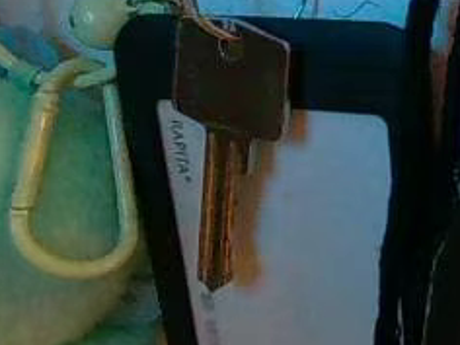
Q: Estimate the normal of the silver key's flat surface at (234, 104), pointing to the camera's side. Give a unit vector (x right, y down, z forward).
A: x=-0.59, y=0.28, z=-0.76
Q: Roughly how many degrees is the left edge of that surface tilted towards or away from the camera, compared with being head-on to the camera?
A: 37 deg away from the camera.
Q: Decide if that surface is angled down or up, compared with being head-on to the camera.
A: Down.
